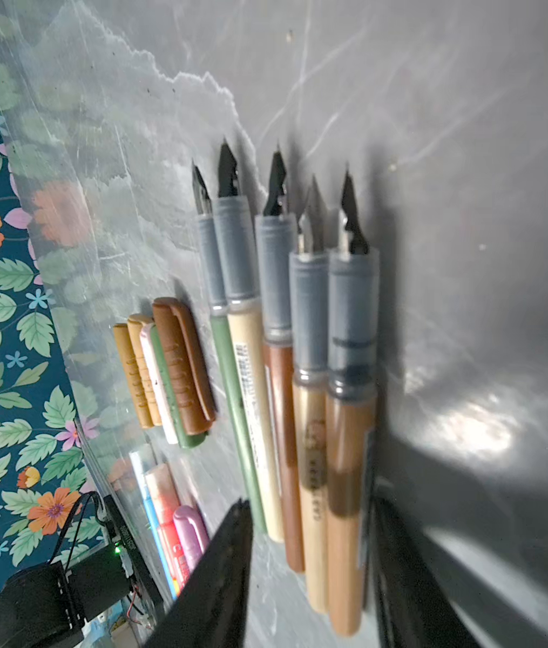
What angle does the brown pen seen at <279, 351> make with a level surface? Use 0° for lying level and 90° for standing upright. 3°
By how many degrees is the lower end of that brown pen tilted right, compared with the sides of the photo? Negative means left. 3
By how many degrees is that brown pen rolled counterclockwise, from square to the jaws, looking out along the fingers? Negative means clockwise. 2
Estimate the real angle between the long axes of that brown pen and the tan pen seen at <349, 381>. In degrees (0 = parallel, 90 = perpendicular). 2°
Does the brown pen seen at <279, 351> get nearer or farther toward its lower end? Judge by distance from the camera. farther
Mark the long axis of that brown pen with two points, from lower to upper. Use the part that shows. <293, 573> and <268, 150>
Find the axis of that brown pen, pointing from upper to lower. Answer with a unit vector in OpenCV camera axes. x=0.06, y=0.96, z=0.29
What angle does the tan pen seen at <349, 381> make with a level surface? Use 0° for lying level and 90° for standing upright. 3°
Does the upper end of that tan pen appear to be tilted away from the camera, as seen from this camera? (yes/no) no
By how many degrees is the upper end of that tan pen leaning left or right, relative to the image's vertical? 1° right
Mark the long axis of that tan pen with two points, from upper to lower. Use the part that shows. <354, 170> and <345, 636>
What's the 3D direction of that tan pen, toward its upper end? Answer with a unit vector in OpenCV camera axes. x=-0.04, y=-0.95, z=-0.31
